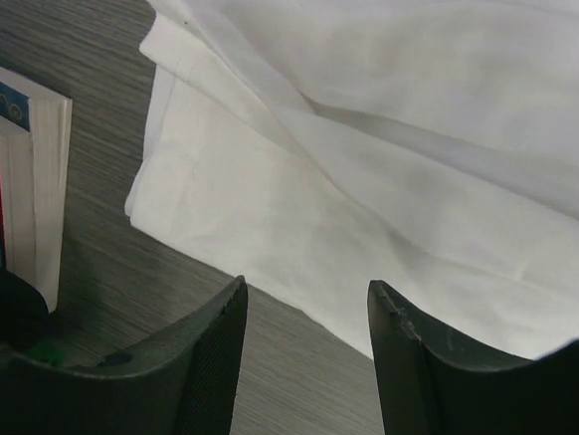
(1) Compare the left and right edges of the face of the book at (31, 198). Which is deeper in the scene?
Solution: The right edge.
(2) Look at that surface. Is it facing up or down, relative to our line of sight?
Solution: Down.
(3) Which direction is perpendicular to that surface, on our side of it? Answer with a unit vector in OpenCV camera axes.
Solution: [0.88, 0.41, -0.22]
